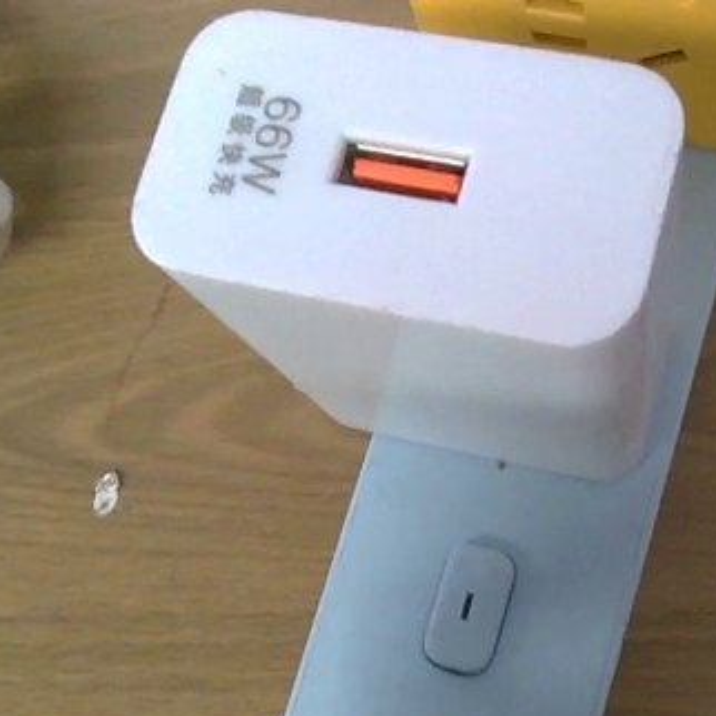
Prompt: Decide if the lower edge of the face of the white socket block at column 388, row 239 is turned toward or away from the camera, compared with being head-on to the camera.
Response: Toward

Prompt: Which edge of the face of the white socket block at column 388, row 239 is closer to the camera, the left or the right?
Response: Right

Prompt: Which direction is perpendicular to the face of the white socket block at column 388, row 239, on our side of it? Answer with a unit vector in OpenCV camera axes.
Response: [-0.30, -0.32, -0.90]

